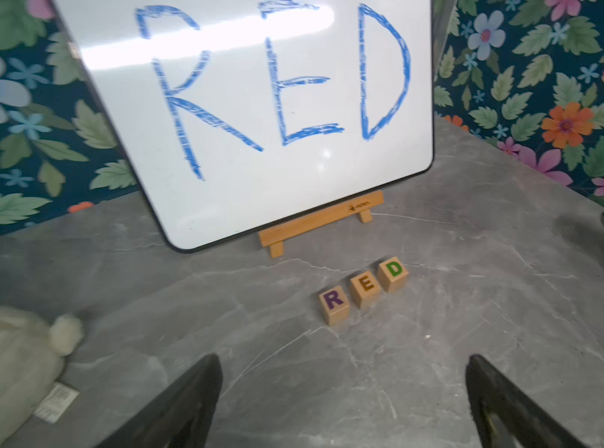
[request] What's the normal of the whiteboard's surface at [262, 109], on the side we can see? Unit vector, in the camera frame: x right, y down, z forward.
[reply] [0.33, 0.33, -0.88]
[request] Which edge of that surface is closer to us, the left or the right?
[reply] the left edge
